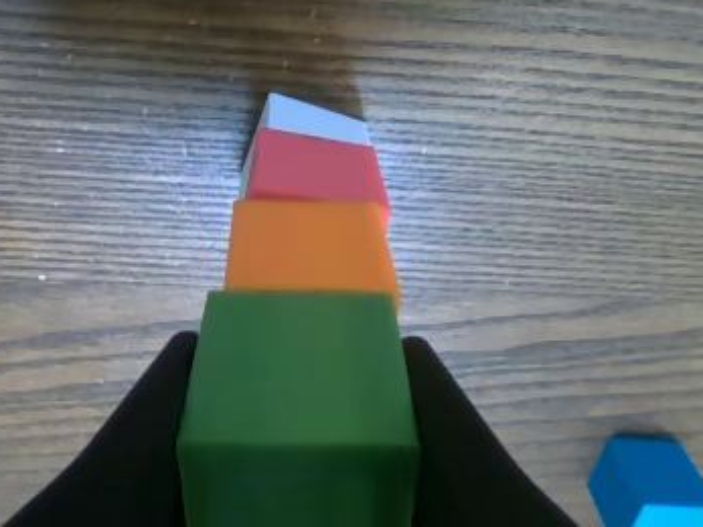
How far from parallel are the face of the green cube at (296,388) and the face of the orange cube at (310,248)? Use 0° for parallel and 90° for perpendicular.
3 deg
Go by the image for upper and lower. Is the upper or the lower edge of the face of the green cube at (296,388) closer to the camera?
The lower edge
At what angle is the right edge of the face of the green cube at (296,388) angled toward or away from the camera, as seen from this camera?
3 deg away from the camera
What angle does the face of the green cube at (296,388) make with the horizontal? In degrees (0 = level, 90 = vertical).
84 deg
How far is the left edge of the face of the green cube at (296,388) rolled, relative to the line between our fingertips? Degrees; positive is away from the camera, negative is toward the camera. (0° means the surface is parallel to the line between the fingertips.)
-1
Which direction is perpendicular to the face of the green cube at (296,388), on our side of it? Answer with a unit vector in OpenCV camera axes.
x=0.08, y=-0.77, z=-0.64
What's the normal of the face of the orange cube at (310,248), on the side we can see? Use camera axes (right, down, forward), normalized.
x=0.04, y=-0.78, z=-0.62
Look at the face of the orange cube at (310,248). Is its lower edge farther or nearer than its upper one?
Nearer
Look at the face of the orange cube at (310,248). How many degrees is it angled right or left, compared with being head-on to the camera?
0 deg
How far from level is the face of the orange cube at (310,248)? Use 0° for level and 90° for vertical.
86 deg
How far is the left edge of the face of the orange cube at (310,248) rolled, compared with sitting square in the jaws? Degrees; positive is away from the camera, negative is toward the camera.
2
